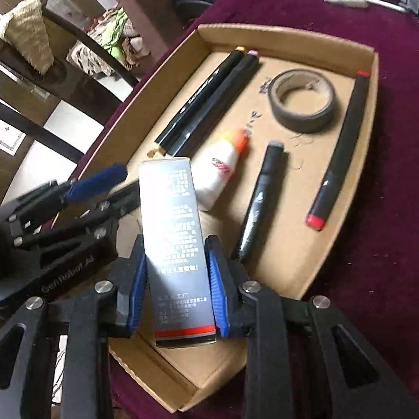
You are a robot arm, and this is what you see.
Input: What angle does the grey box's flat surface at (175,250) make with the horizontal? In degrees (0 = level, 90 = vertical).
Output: 29°
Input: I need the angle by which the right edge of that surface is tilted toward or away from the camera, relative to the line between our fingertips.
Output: 1° away from the camera
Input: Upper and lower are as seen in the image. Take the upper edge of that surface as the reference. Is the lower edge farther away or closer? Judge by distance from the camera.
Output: closer
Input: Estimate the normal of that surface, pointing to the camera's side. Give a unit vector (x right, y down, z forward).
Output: x=0.14, y=-0.31, z=-0.94
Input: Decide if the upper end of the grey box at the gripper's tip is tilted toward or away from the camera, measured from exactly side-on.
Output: away from the camera
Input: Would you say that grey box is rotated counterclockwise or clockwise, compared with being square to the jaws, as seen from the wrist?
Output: counterclockwise
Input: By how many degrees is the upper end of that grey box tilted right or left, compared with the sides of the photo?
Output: 7° left
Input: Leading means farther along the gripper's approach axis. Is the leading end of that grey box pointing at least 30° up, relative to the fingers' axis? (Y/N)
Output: Y
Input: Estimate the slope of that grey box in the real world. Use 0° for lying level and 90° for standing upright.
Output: 5°
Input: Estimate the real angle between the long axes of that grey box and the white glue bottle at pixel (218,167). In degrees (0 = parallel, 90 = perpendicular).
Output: 34°
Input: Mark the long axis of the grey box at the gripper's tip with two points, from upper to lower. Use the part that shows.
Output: (165,158) and (186,345)
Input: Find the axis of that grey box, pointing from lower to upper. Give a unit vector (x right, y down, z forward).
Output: x=-0.16, y=-0.94, z=0.29
